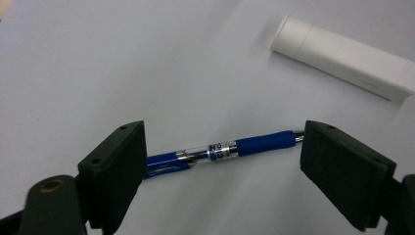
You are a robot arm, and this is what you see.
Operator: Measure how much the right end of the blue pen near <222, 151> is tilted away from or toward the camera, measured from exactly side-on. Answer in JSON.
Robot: {"direction": "toward", "degrees": 7}
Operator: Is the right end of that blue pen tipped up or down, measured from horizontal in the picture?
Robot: Up
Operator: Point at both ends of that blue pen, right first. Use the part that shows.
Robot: <304, 135> and <143, 167>
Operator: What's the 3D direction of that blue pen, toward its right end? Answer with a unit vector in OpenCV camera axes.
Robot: (0.97, -0.21, -0.14)
